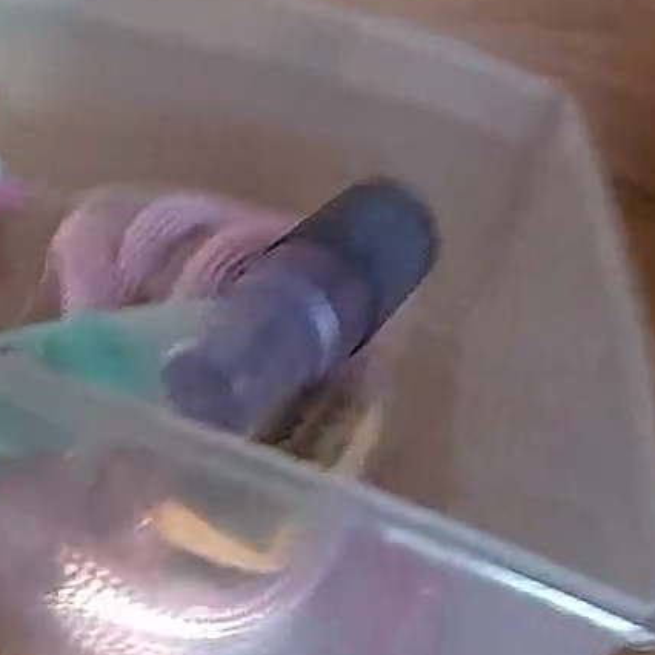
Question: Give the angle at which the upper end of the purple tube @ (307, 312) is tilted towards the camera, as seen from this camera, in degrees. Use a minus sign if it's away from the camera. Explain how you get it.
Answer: Ends: upper (417, 194); lower (193, 427)
Axis, lower to upper (right, down, forward): [0.47, -0.49, 0.74]
Result: -49

